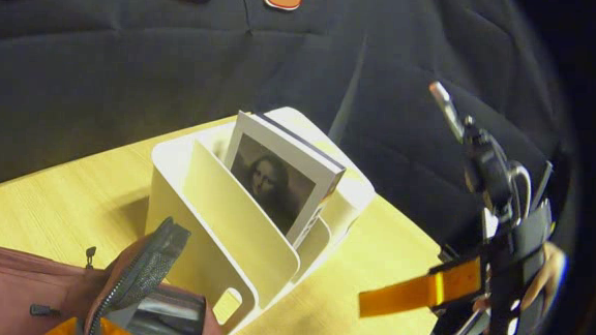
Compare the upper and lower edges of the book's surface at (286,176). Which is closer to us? the upper edge
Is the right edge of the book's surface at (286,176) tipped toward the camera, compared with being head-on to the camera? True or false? true
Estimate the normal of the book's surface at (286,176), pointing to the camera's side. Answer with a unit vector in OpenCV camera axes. x=-0.58, y=0.18, z=-0.80
